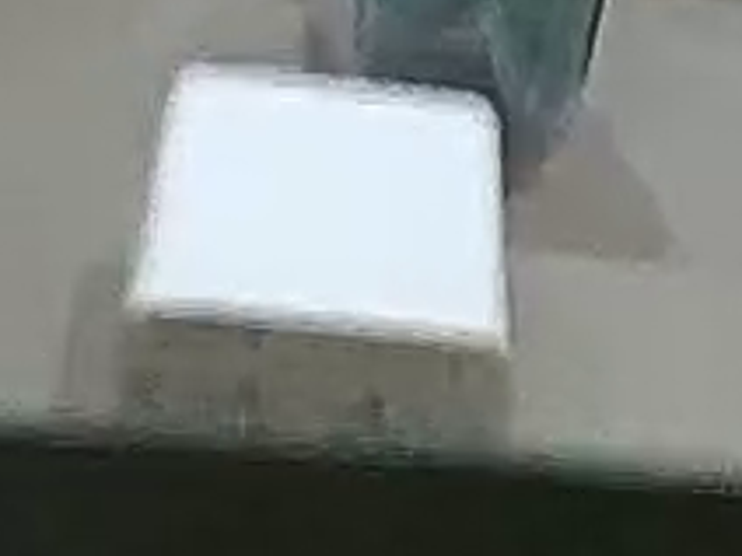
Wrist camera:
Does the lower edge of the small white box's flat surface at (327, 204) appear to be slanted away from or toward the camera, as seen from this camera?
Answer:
Toward the camera.
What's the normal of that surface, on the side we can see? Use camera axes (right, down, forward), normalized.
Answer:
[0.14, -0.82, -0.56]
